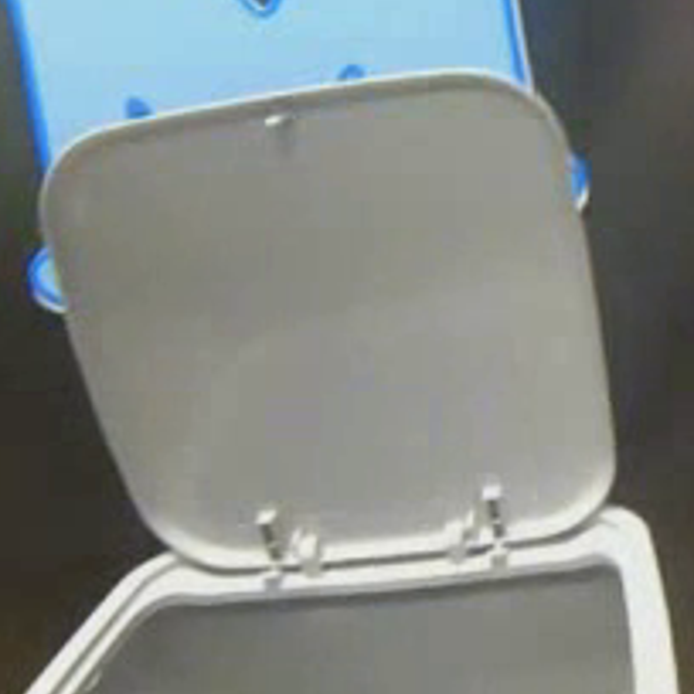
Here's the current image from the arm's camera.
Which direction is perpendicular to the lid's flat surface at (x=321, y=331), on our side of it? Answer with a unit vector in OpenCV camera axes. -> x=-0.15, y=0.32, z=-0.93
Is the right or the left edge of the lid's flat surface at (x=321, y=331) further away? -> The left edge
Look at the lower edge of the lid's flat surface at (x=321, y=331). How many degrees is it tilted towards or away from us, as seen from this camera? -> 18 degrees away from us
